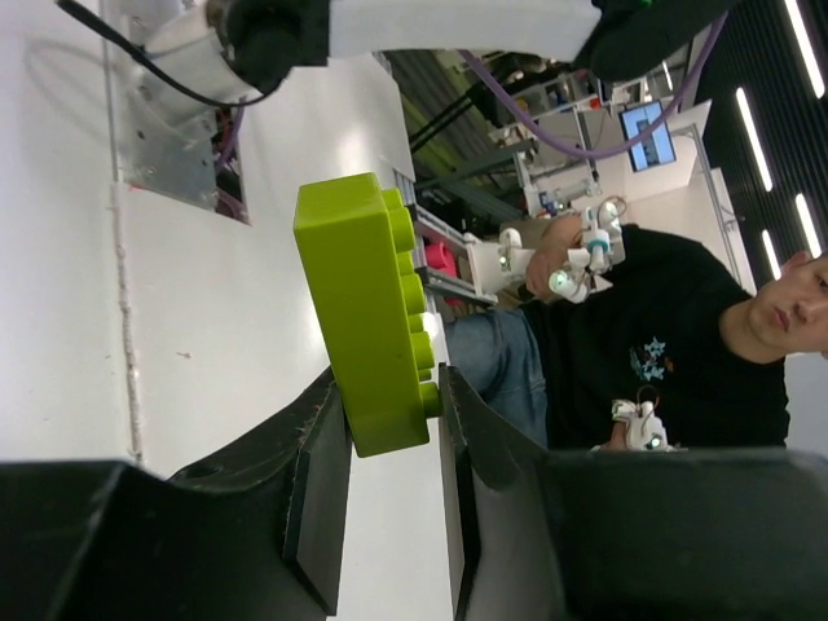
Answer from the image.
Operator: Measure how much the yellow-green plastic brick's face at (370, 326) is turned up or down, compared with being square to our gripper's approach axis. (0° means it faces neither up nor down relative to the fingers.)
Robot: Up by 23°
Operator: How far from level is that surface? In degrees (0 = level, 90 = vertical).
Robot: 68°
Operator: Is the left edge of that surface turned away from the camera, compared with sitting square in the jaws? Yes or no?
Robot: No
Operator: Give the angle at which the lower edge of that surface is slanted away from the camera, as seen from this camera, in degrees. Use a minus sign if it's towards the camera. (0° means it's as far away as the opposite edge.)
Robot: 28
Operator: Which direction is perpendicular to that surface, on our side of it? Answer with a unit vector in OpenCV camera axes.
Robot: [0.14, 0.44, -0.88]
